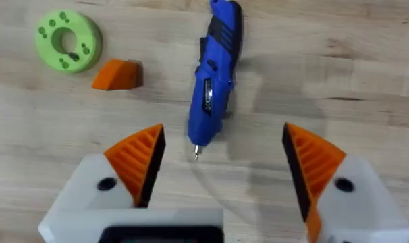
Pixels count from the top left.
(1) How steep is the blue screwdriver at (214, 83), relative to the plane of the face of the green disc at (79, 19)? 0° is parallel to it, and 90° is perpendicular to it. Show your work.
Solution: Ends: lower (196, 159); upper (232, 0)
Axis, upper to lower (right, down, forward): [-0.22, 0.97, 0.12]
Other normal: [-0.10, 0.15, -0.98]
Result: 3°
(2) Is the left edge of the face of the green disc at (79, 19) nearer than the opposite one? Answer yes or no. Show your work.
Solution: Normal (right, down, forward): [-0.10, 0.15, -0.98]
Result: no
